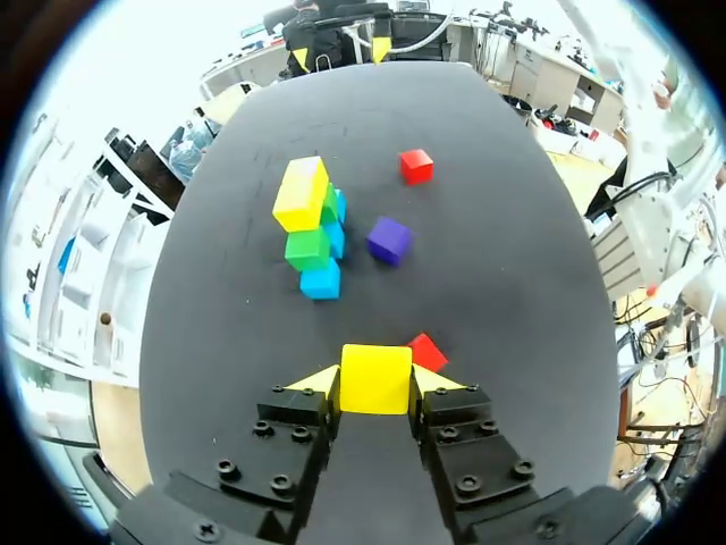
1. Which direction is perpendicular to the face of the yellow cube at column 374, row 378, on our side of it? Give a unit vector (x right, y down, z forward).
(-0.06, -0.57, -0.82)
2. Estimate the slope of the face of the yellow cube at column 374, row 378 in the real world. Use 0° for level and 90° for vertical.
12 deg.
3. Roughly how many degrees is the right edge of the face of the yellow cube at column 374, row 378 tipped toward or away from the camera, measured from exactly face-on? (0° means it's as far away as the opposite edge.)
Toward the camera by 1 deg.
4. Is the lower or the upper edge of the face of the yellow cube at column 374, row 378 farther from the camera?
The upper edge.
